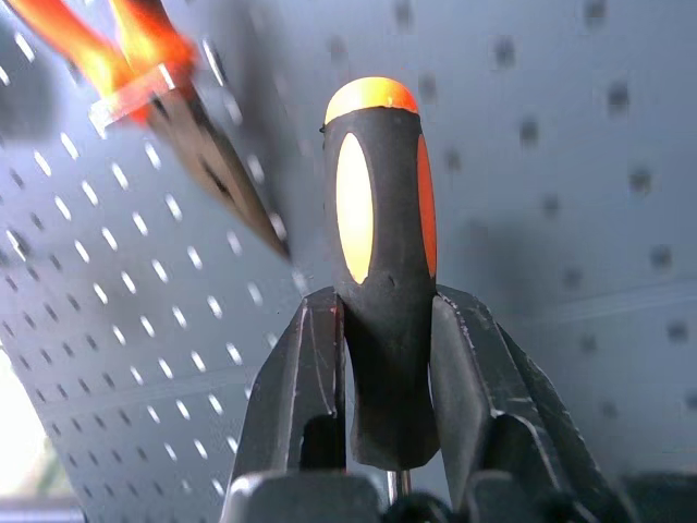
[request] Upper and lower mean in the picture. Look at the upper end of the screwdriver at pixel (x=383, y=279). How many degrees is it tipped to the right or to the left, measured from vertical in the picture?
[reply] 4 deg to the left.
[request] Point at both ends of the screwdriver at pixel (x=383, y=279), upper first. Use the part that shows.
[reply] (x=368, y=77) and (x=399, y=488)
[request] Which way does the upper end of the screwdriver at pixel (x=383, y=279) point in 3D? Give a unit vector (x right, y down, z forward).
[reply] [-0.08, -1.00, -0.06]
